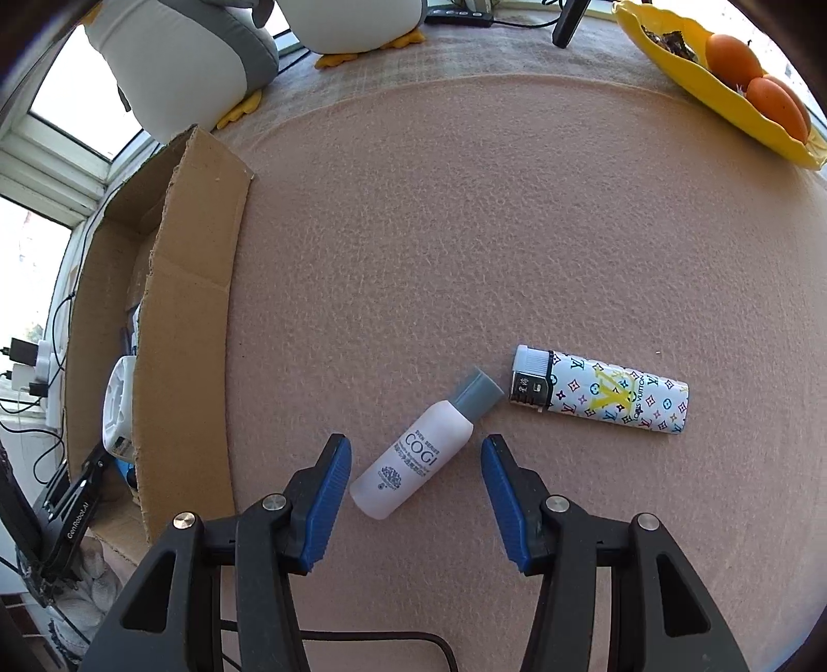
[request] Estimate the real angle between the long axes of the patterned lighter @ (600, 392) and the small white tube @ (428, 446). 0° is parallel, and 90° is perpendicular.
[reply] 62 deg
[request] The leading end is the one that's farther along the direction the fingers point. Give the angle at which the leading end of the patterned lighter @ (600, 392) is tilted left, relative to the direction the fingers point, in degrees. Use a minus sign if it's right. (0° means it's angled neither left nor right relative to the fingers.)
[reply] 71
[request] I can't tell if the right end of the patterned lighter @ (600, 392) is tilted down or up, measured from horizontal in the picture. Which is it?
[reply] Down
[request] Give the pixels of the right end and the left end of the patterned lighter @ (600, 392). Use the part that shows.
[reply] (687, 415) and (512, 371)
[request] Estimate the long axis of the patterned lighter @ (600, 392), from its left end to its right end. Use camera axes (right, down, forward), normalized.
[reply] x=0.94, y=0.21, z=-0.29
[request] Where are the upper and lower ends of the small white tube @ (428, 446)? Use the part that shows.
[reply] (491, 379) and (361, 510)
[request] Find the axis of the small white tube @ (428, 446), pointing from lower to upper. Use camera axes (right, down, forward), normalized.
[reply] x=0.69, y=-0.72, z=0.09
